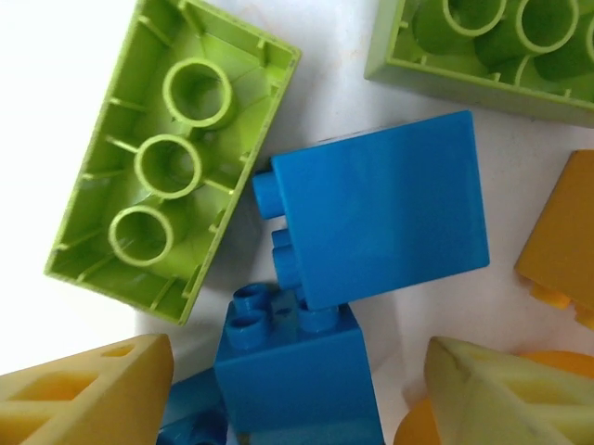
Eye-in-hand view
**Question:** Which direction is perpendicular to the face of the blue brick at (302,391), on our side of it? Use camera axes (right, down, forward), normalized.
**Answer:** x=0.06, y=0.17, z=-0.98

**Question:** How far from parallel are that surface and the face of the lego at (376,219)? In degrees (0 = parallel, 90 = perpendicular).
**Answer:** 0 degrees

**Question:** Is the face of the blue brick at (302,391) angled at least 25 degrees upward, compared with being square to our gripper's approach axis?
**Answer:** no

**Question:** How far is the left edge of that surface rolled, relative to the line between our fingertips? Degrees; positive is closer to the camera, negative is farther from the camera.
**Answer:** 4

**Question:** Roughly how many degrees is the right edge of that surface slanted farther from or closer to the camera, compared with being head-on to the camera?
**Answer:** 5 degrees farther from the camera

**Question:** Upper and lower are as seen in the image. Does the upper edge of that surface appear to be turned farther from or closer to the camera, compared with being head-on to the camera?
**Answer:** closer to the camera

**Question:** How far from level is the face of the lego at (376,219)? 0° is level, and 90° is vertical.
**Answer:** 2 degrees

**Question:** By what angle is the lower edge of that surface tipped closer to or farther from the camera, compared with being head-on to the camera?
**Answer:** 10 degrees farther from the camera

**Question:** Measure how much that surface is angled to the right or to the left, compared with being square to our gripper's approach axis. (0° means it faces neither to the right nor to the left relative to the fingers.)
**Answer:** 4 degrees to the right

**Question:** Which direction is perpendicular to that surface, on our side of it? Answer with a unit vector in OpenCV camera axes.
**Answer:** x=0.06, y=0.18, z=-0.98

